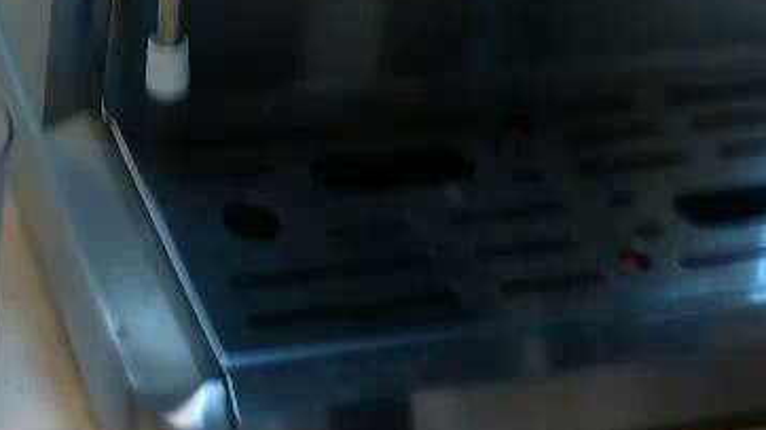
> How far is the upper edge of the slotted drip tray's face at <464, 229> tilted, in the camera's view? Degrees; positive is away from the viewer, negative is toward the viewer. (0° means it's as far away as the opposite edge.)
51
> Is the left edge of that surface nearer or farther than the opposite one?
nearer
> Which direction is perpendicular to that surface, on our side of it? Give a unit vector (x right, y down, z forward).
x=0.25, y=-0.75, z=-0.61
